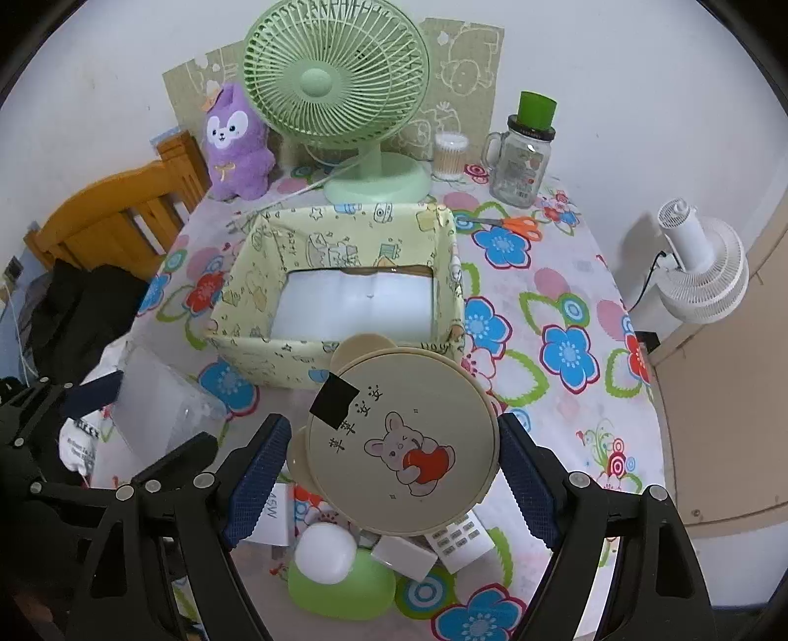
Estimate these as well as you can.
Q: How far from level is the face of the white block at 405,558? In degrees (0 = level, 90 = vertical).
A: 1 deg
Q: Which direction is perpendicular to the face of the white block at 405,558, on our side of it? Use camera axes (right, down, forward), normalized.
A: (-0.02, -0.53, -0.85)
